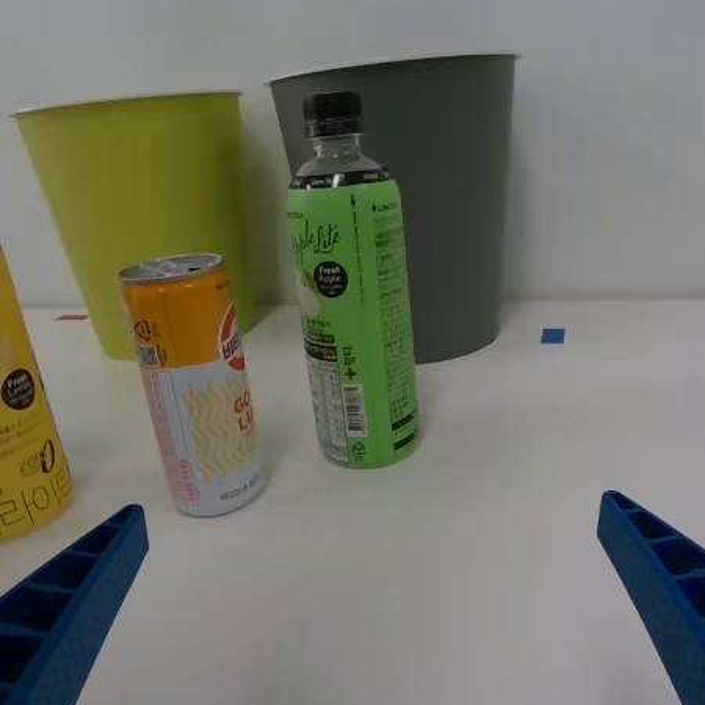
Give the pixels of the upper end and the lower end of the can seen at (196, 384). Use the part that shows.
(171, 256) and (221, 513)
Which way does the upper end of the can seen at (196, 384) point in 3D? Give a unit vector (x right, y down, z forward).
(-0.10, -0.94, -0.33)
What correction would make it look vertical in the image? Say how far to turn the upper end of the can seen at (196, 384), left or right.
turn it right by 11°
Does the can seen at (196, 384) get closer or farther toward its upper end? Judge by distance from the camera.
closer
